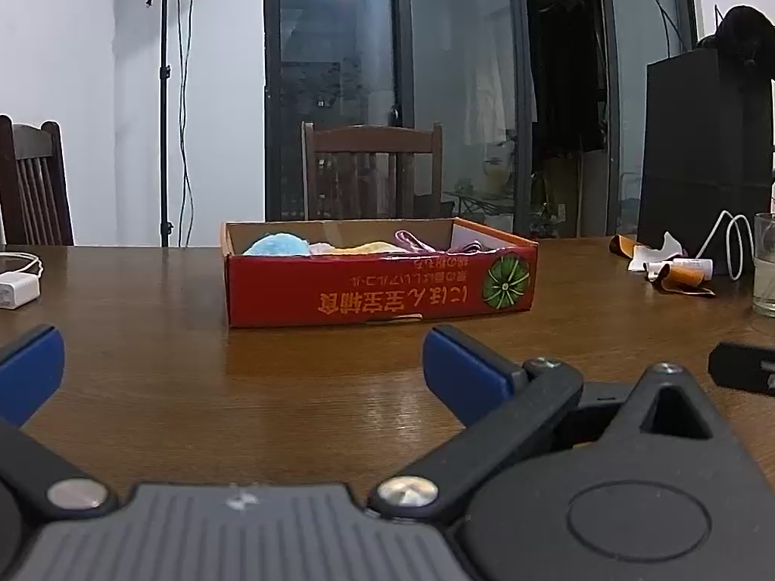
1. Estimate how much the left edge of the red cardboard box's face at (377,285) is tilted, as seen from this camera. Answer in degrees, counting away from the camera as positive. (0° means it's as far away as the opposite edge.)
-17
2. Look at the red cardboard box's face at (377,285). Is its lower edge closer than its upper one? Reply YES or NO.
NO
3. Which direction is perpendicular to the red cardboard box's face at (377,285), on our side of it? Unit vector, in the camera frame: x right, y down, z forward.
[0.29, 0.28, -0.92]
